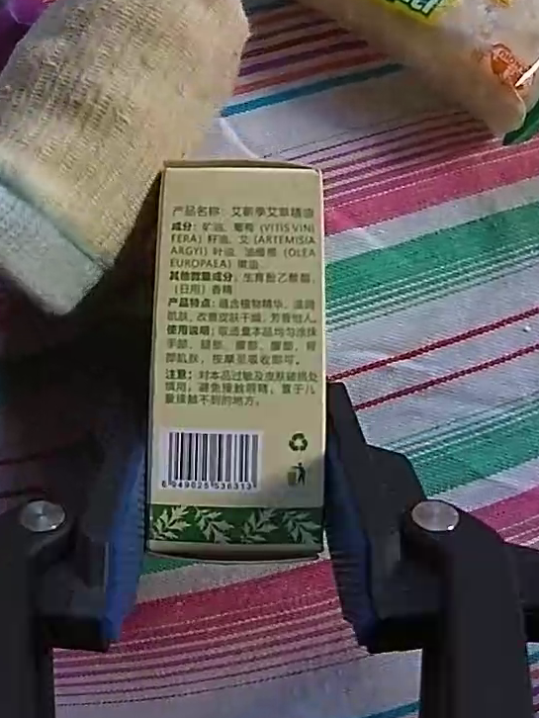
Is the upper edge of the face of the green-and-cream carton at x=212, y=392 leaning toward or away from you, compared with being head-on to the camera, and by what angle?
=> 2 deg away.
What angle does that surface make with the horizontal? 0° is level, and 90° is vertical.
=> 5 deg.
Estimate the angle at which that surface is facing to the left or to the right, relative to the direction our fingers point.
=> 3 deg left.
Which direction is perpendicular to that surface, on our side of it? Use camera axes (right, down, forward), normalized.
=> (0.02, -0.09, -1.00)
